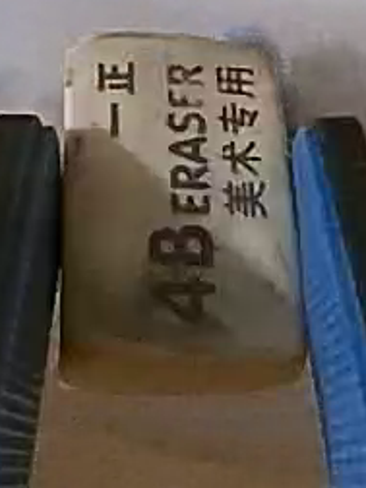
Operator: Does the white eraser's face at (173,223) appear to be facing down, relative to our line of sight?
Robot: No
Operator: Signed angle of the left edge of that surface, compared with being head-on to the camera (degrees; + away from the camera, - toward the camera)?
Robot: -7
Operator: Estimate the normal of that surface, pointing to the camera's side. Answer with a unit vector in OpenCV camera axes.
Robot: (0.12, -0.48, -0.87)
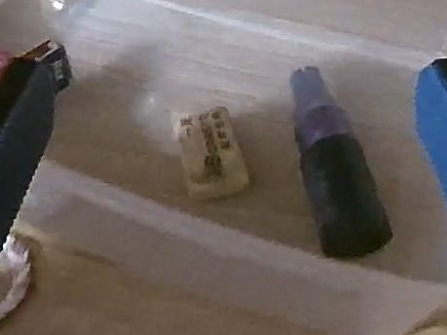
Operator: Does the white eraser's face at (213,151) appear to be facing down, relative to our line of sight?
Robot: No
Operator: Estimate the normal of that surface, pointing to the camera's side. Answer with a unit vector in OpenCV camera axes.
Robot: (-0.03, -0.48, -0.88)
